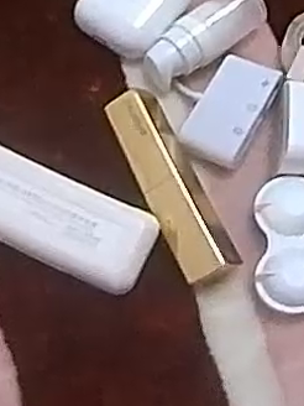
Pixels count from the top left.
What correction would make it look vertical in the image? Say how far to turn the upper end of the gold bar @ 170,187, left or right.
Turn it right by 26°.

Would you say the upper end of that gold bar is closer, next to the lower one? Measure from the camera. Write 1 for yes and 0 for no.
0

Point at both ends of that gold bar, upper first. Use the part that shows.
125,91 and 217,281

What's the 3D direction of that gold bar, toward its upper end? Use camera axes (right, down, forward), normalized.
[-0.38, -0.86, 0.34]

